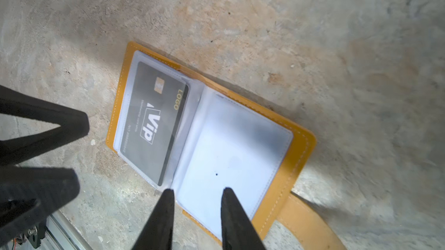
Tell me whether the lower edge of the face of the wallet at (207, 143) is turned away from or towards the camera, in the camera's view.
Away from the camera.
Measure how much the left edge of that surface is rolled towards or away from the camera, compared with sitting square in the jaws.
28 degrees away from the camera.
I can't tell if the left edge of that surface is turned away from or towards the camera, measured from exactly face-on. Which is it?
Away from the camera.
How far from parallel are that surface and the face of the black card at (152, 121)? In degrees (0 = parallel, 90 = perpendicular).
1 degree.
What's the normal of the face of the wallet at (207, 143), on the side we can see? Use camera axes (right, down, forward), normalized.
[-0.35, 0.26, -0.90]
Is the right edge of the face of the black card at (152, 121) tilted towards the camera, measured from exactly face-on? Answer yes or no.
Yes.
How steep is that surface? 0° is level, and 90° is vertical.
0 degrees.
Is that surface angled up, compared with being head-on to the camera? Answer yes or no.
No.
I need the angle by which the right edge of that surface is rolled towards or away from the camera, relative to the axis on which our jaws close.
29 degrees towards the camera.
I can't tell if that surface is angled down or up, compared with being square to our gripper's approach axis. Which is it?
Up.
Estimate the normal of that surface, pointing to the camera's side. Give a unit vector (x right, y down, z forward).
[-0.37, 0.26, -0.89]
